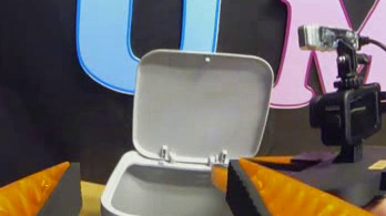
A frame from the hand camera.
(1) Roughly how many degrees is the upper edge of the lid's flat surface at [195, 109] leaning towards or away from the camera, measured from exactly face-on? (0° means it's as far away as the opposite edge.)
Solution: 27° towards.
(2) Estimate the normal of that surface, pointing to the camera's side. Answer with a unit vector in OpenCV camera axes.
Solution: x=0.01, y=0.44, z=-0.90
